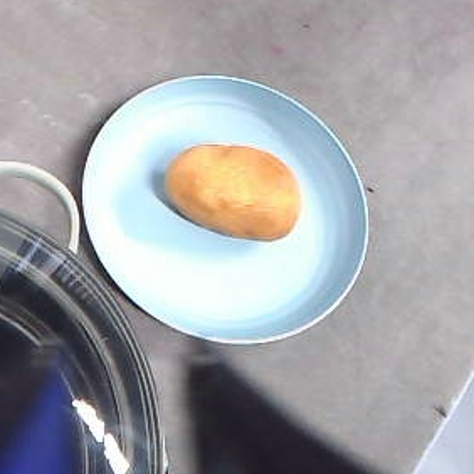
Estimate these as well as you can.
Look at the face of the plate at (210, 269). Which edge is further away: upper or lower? upper
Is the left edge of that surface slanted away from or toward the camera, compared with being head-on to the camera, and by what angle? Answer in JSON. {"direction": "toward", "degrees": 14}
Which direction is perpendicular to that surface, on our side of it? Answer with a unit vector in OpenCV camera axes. [0.26, -0.36, -0.90]
